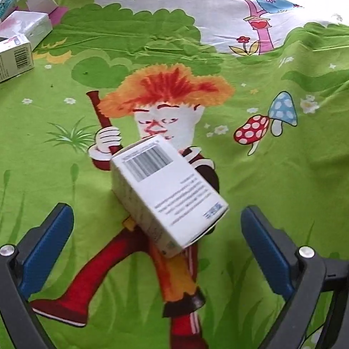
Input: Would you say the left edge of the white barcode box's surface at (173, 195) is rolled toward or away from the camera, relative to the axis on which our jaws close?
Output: Toward
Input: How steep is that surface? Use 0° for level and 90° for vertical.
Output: 3°
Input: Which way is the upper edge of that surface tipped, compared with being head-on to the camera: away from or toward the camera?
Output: Away
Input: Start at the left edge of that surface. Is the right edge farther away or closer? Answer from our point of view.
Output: Farther away
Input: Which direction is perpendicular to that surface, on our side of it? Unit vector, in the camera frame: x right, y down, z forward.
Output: [0.21, -0.46, -0.86]
